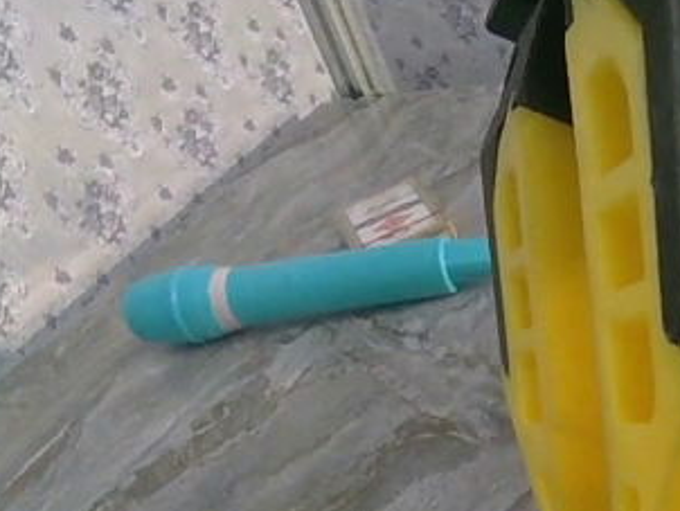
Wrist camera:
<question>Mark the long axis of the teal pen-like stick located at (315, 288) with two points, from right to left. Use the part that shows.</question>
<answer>(490, 259) and (125, 319)</answer>
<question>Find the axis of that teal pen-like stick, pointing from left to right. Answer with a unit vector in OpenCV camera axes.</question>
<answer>x=0.91, y=-0.17, z=-0.36</answer>
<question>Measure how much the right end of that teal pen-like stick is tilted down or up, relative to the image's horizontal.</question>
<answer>9° up</answer>
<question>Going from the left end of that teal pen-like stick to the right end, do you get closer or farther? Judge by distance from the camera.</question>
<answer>Closer</answer>
